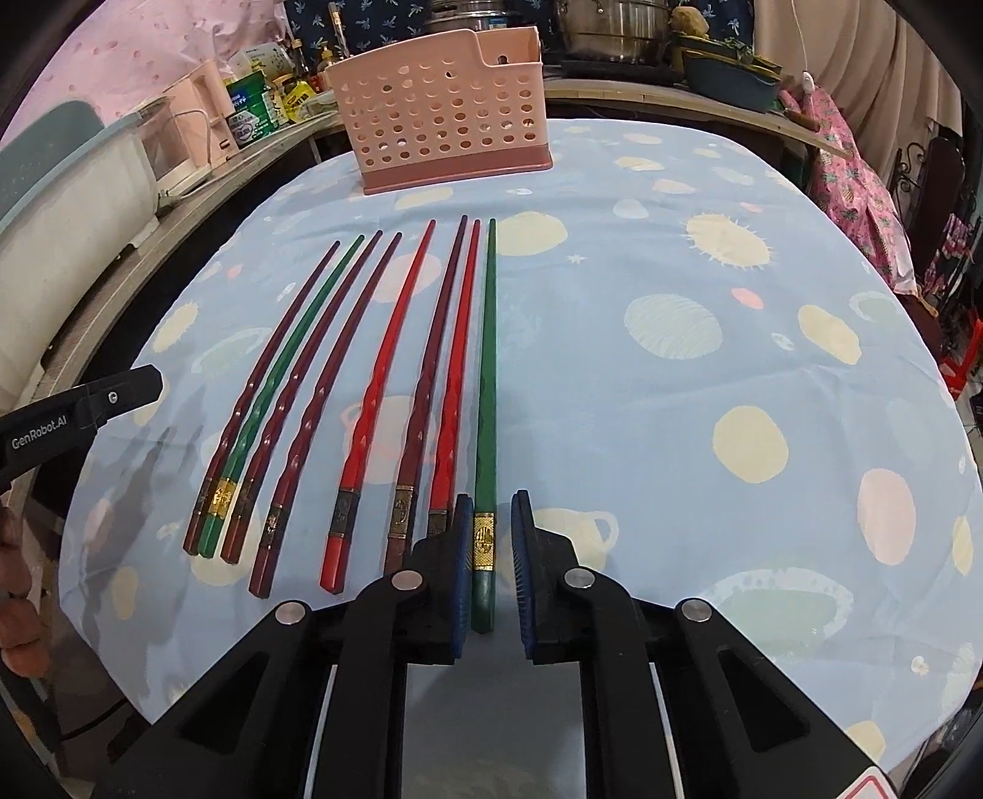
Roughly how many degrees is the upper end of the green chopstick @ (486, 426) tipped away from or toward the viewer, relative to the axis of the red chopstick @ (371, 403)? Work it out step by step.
Ends: upper (492, 219); lower (483, 633)
Axis, lower to upper (right, down, forward): (0.01, -0.81, 0.58)
Other ends: upper (434, 220); lower (329, 592)
Other axis, lower to upper: (0.07, -0.81, 0.58)
Result: 0 degrees
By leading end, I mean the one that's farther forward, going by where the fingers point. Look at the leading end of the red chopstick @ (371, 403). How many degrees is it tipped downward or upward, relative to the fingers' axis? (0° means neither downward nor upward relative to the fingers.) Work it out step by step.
Ends: upper (434, 220); lower (329, 592)
Axis, lower to upper (right, down, forward): (0.07, -0.81, 0.58)
Fingers: (0.00, -0.22, 0.98)
Result: 42 degrees upward
